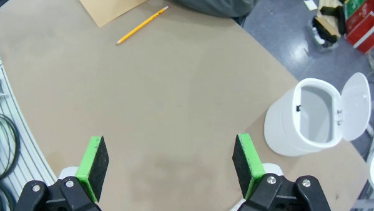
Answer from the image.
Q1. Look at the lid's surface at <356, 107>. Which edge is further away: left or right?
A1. left

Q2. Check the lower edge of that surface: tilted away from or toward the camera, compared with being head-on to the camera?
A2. toward

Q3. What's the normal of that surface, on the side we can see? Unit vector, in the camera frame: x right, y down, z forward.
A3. x=-0.97, y=-0.14, z=0.20

